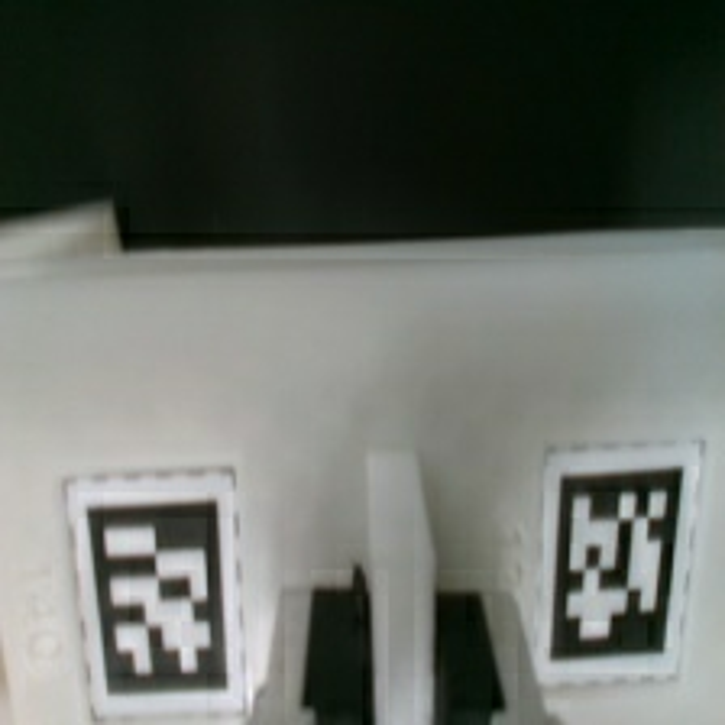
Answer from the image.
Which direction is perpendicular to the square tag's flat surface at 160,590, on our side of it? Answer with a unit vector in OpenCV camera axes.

[0.01, 0.25, -0.97]

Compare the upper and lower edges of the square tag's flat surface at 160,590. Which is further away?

the lower edge

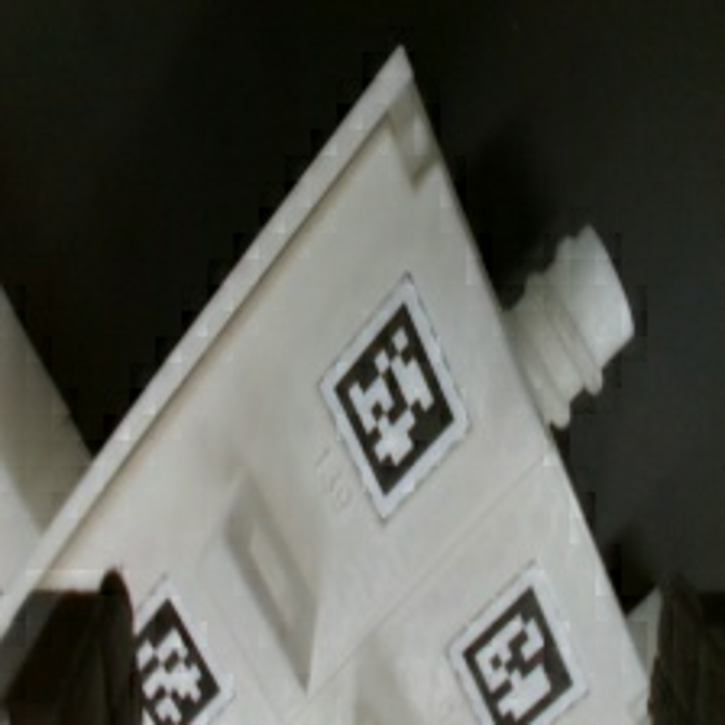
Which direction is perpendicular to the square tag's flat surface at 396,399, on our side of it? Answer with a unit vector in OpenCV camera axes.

[-0.07, 0.35, -0.94]

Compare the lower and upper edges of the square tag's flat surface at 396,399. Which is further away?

the lower edge

